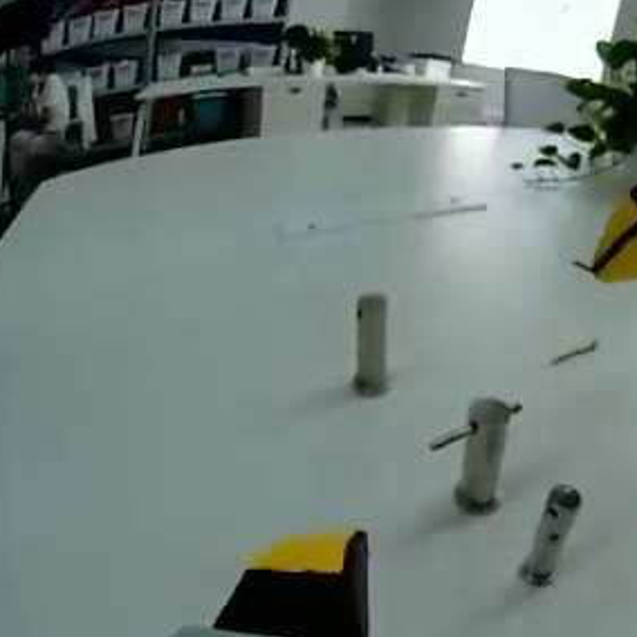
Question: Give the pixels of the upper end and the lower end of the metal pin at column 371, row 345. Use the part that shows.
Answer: column 372, row 294 and column 371, row 395

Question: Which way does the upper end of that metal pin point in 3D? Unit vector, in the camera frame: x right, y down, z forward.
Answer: (-0.04, -0.85, -0.53)

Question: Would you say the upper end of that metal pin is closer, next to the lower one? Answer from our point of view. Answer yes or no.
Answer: Yes

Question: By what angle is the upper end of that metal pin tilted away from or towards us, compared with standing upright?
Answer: 0 degrees

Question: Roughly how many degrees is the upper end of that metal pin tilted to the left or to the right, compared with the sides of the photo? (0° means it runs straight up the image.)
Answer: 0 degrees

